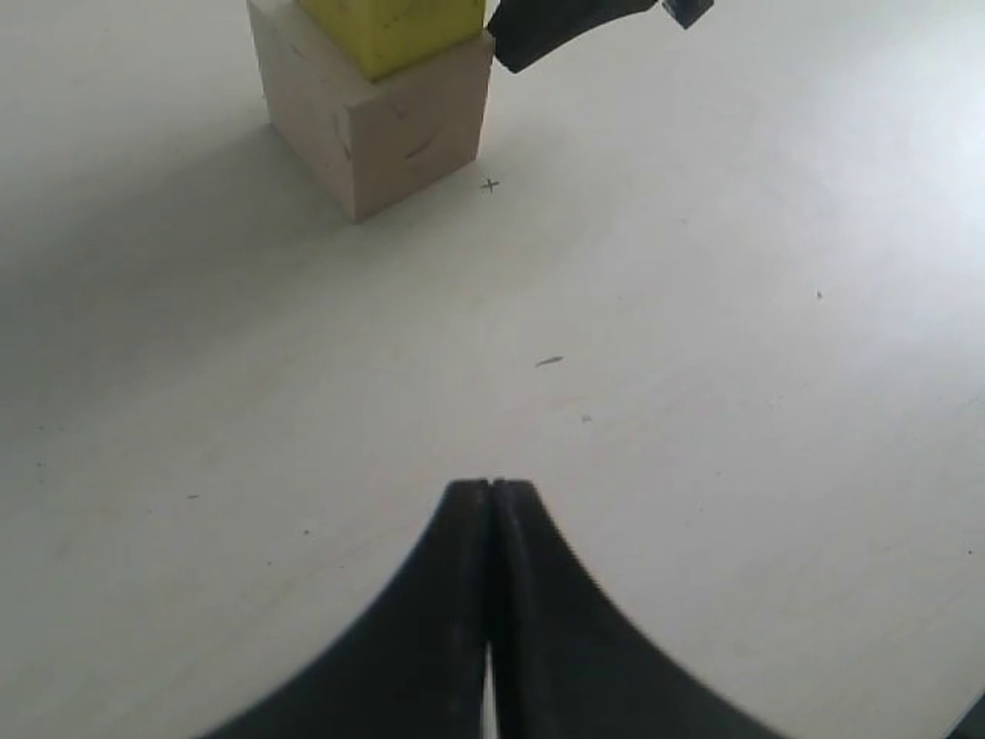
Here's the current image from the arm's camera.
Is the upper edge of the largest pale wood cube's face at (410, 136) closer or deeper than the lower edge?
Closer.
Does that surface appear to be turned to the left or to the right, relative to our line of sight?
Right.
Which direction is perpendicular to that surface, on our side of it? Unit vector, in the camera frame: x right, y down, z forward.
[0.57, 0.78, -0.27]
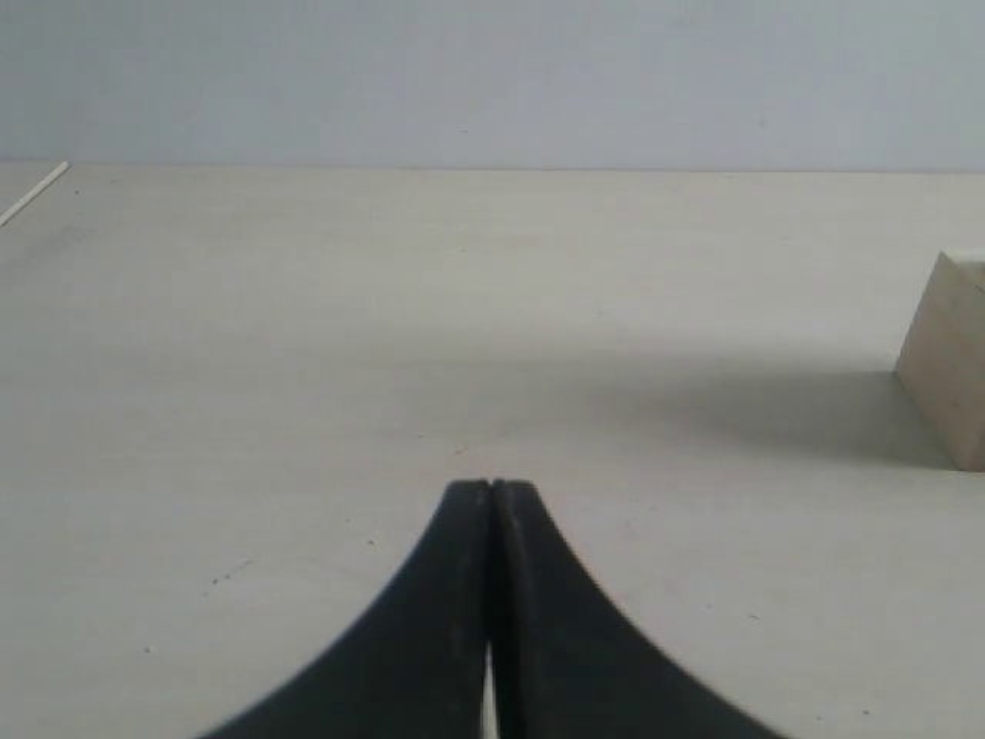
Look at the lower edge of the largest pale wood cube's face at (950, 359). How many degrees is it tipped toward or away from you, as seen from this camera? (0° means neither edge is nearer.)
3 degrees toward.
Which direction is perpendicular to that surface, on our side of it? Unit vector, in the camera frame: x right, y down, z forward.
[-1.00, -0.03, 0.03]
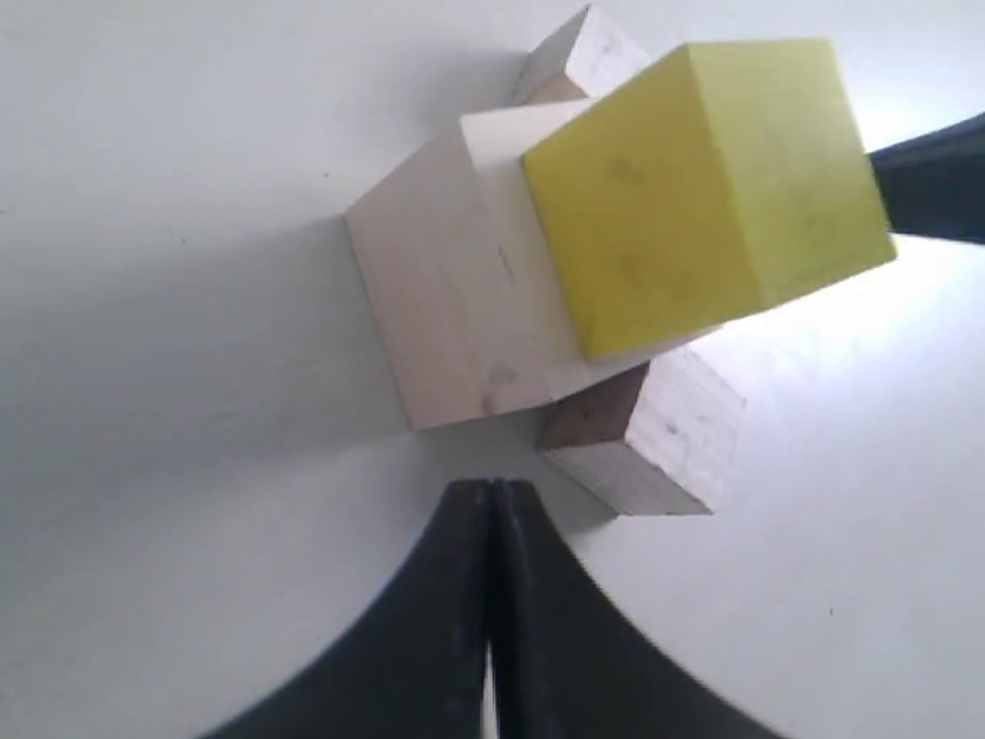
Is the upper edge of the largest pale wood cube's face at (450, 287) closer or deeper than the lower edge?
Closer.
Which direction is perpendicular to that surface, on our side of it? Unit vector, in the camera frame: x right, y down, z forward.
[-0.75, 0.30, -0.59]
